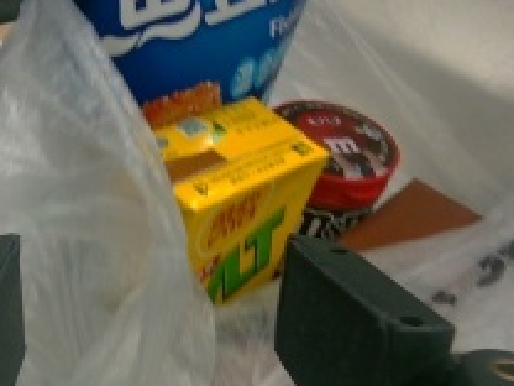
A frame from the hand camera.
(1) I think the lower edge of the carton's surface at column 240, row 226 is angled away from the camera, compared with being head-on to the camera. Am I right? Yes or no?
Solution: Yes.
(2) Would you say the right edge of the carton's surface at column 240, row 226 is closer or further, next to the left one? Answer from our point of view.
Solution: Further.
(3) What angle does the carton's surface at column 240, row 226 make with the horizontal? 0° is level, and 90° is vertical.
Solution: 90 deg.
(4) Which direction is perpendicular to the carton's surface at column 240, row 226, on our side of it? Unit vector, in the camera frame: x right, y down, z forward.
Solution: x=0.68, y=0.58, z=-0.45
